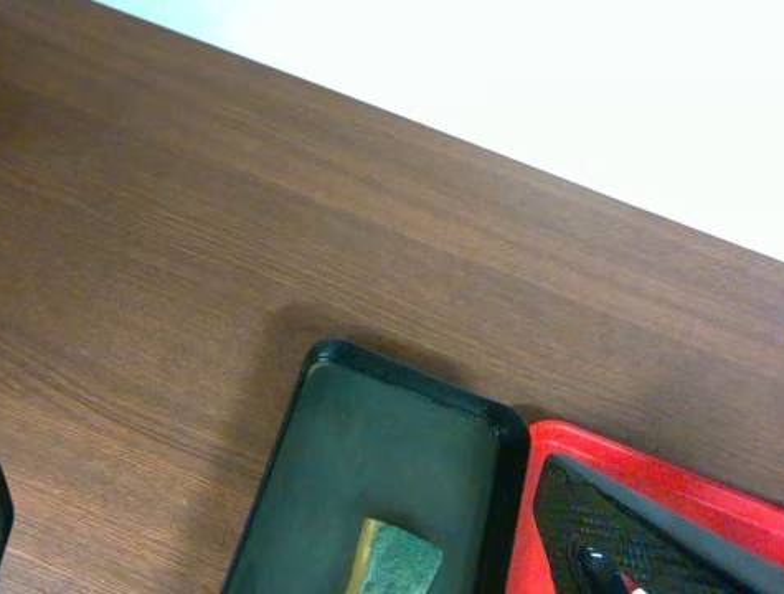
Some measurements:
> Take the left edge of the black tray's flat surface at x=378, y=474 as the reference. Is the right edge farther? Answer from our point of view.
Yes.
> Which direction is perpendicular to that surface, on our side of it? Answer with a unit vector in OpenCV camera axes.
x=0.31, y=-0.40, z=-0.86
